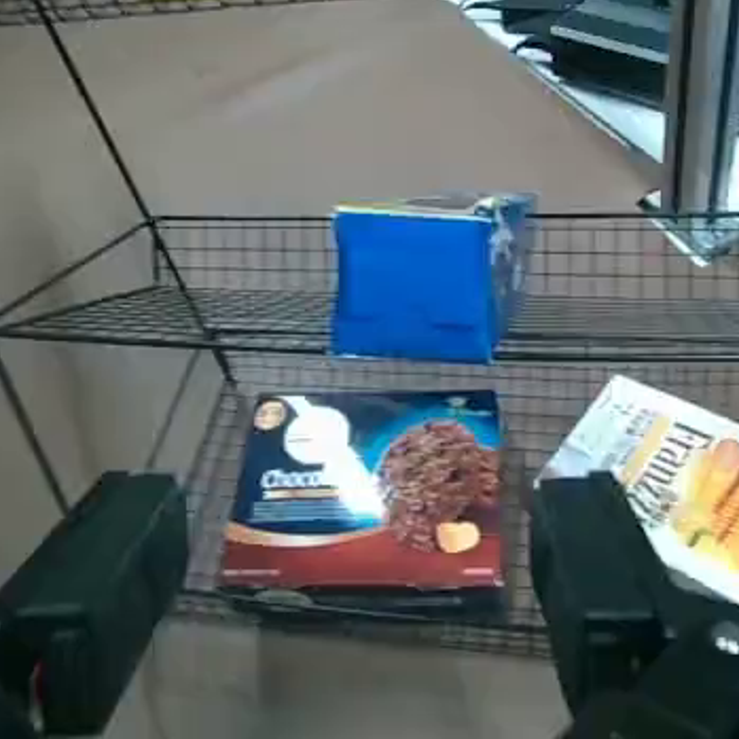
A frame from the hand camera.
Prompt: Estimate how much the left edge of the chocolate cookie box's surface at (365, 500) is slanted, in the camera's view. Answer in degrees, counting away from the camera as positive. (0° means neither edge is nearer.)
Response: 13

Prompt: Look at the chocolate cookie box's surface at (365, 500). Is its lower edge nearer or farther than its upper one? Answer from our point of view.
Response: Nearer.

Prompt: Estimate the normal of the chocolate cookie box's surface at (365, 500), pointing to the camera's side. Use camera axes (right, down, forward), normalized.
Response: x=-0.19, y=-0.60, z=-0.78

